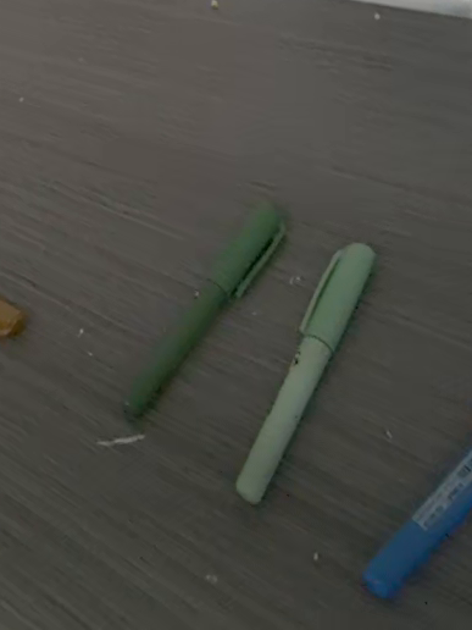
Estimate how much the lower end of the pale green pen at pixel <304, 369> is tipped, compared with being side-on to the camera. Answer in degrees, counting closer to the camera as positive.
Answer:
26
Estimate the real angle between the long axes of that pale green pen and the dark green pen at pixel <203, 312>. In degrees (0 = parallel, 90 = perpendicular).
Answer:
8 degrees
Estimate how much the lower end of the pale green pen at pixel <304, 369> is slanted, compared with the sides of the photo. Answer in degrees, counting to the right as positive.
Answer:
-23
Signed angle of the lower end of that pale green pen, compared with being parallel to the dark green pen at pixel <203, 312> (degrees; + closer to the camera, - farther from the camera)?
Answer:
2
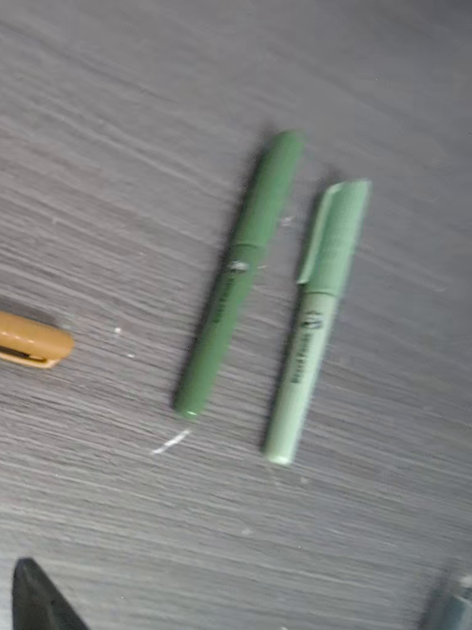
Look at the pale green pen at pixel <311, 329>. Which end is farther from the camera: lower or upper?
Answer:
upper
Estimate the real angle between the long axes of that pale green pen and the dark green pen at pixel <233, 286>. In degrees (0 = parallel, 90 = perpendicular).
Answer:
5 degrees
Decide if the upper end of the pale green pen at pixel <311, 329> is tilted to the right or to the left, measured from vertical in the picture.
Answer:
right
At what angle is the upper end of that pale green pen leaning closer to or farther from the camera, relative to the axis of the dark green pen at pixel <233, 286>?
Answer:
closer by 4 degrees
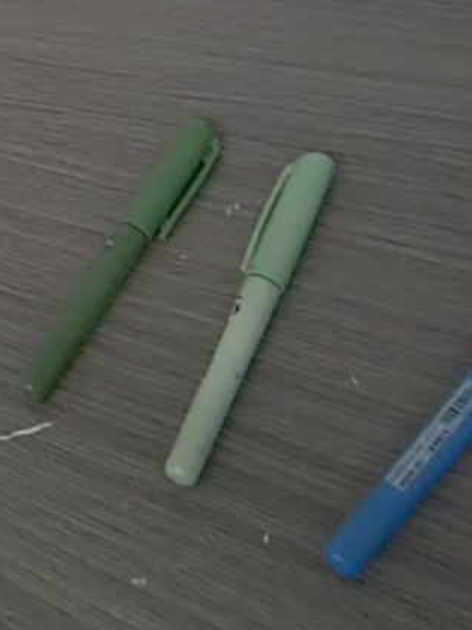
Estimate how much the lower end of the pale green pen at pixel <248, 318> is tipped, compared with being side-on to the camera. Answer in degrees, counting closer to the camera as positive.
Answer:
25
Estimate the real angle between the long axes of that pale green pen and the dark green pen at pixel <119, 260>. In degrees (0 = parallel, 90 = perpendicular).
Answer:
8 degrees
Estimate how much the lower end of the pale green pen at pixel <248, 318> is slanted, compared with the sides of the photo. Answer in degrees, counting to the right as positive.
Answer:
-23
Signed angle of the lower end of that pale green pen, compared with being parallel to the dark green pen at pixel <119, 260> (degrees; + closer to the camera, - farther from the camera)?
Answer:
2
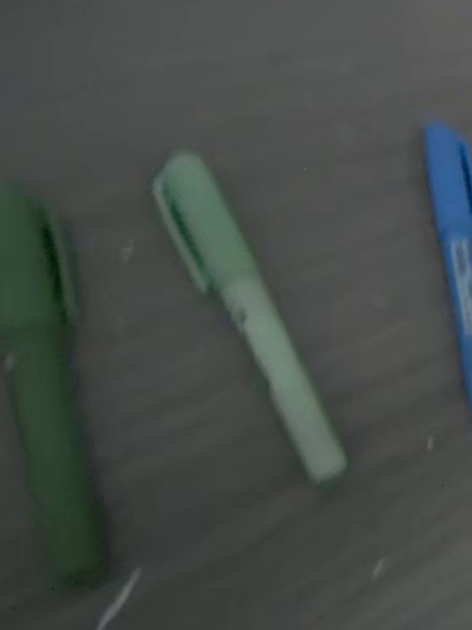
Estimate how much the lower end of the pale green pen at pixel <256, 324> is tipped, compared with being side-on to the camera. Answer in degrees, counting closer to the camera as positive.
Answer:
33
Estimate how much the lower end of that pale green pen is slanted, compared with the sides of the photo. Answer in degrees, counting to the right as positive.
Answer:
28
